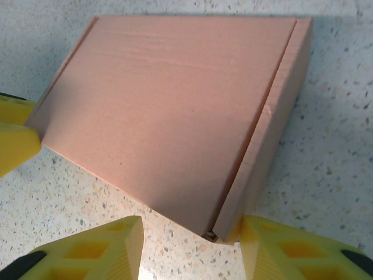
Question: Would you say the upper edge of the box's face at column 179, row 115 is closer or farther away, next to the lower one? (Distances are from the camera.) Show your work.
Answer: Normal (right, down, forward): (-0.39, -0.37, -0.84)
Result: farther away

